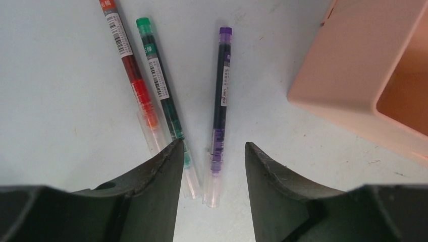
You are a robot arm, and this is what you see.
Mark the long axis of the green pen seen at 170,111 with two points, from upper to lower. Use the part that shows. 140,18 and 198,196
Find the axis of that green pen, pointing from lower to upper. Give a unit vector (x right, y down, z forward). [-0.27, -0.94, -0.20]
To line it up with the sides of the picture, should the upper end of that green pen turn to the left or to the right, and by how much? turn it 18 deg to the right
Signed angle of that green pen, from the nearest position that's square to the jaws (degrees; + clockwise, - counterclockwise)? -19
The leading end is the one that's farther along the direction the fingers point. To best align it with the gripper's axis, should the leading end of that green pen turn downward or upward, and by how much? turn it 52 deg downward
